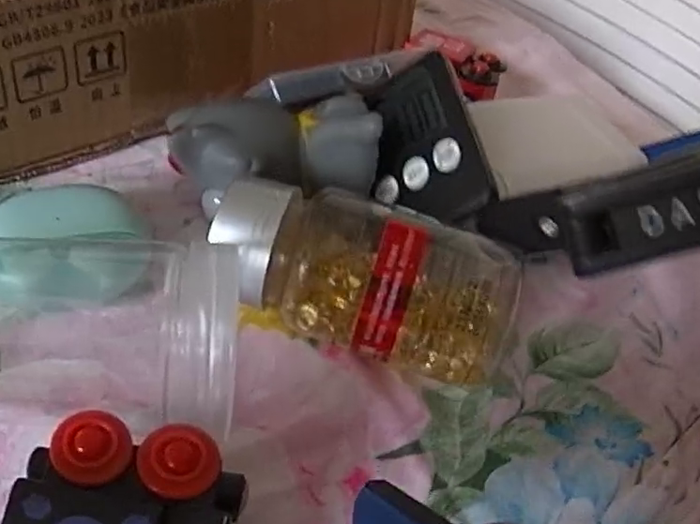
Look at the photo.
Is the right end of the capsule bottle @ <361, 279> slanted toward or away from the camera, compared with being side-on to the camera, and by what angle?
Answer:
Toward the camera by 4°.
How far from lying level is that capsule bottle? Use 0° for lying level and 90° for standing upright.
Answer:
2°.
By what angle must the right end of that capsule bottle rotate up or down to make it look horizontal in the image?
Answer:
Turn it up by 18°.
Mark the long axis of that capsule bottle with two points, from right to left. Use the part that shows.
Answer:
<512, 331> and <209, 230>
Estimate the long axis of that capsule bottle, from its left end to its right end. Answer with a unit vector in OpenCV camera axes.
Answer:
(0.95, 0.30, -0.10)
